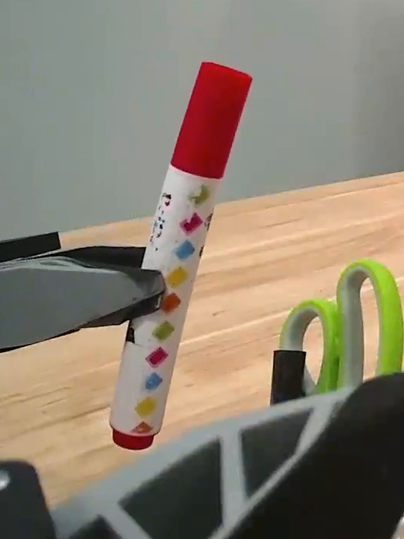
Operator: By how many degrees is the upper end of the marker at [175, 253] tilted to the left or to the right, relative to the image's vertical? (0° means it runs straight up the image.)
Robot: 14 deg right
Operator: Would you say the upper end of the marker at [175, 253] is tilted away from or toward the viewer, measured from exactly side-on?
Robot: toward
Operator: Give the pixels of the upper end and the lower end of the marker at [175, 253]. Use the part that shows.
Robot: [227, 66] and [134, 450]
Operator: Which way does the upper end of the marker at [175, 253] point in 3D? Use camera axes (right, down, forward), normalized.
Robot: (0.22, -0.93, -0.29)
